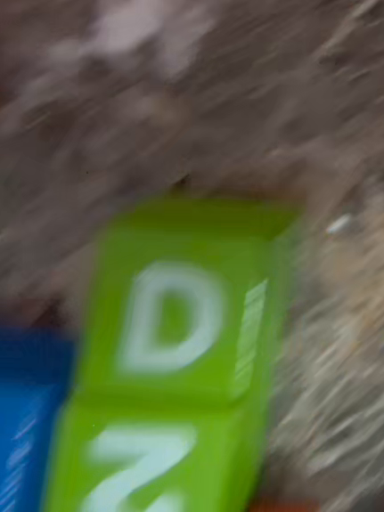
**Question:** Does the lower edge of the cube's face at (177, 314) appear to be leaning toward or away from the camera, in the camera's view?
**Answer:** away

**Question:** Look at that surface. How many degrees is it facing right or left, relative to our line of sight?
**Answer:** left by 29°

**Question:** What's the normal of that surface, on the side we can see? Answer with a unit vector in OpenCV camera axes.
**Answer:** [-0.45, 0.36, -0.82]

